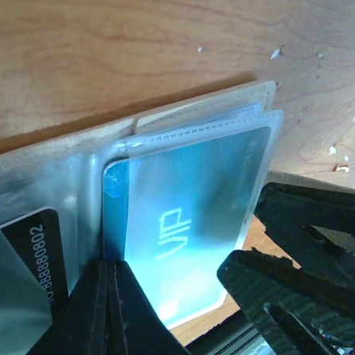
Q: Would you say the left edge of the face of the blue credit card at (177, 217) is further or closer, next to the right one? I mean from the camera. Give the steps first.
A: Normal (right, down, forward): [0.60, 0.50, -0.62]
Result: Closer
